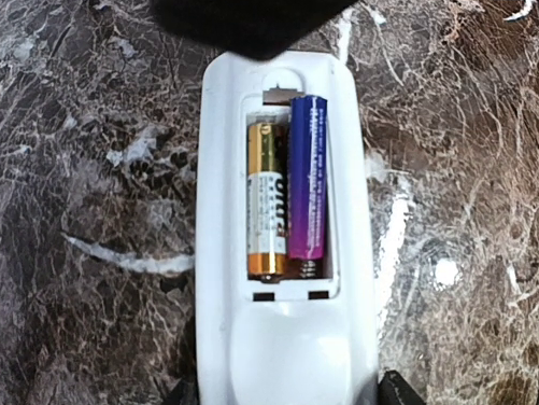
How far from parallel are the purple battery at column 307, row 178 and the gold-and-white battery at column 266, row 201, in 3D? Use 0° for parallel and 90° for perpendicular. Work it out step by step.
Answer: Ends: upper column 307, row 96; lower column 307, row 261
Axis, lower to upper (right, down, forward): [0.02, -0.99, 0.13]
Other ends: upper column 265, row 123; lower column 268, row 279
Other axis, lower to upper: [-0.02, -0.96, 0.27]
Result: 8 degrees
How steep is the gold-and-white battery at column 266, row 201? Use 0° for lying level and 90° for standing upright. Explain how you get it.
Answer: Ends: upper column 265, row 123; lower column 268, row 279
Axis, lower to upper (right, down, forward): [-0.02, -0.96, 0.27]
Up: [0.07, -0.29, -0.96]
Result: 1 degree
